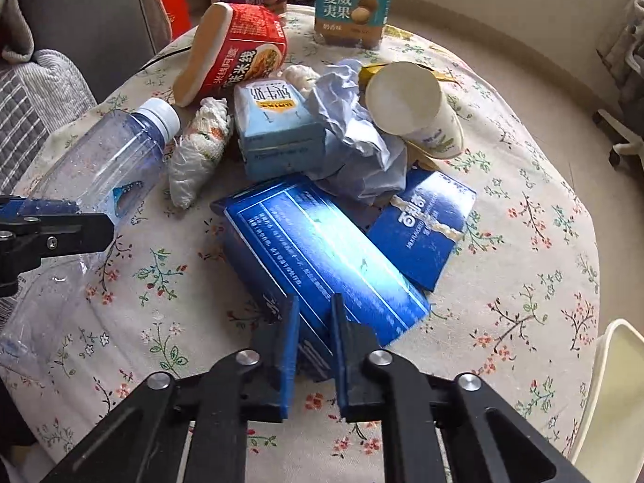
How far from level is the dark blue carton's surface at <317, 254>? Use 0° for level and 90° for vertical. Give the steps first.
Normal (right, down, forward): x=0.13, y=-0.51, z=-0.85
Up: x=0.04, y=-0.44, z=-0.90
Result: 7 degrees.
